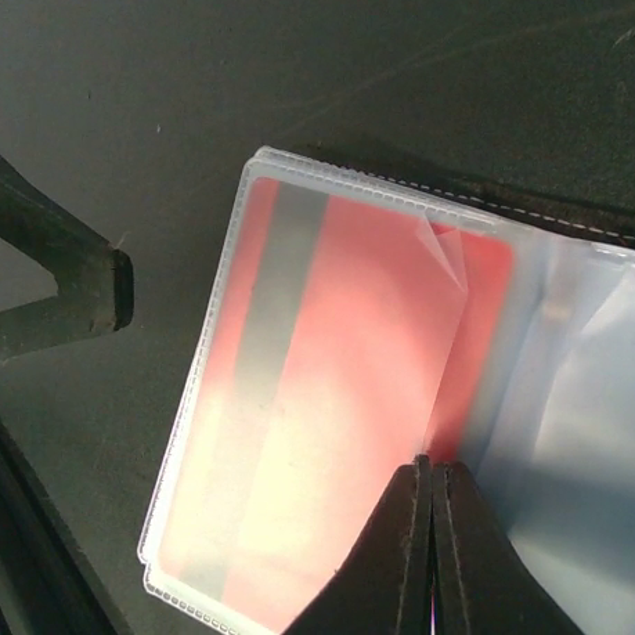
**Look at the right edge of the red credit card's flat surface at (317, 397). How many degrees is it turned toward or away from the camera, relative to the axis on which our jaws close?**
Toward by 21 degrees.

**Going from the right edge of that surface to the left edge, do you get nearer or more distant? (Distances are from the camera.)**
More distant.

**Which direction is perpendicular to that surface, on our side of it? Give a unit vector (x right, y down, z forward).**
[-0.55, 0.00, -0.84]

